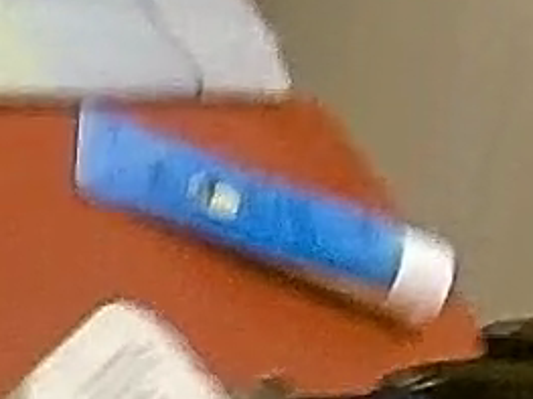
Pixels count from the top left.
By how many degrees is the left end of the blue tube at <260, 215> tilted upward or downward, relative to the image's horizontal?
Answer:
Up by 22°.
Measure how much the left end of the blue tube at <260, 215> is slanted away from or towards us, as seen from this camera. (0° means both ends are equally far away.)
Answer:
Towards by 10°.
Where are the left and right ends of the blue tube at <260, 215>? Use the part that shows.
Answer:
<70, 140> and <448, 294>
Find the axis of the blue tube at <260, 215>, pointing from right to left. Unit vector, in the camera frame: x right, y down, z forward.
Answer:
x=-0.92, y=-0.35, z=-0.17
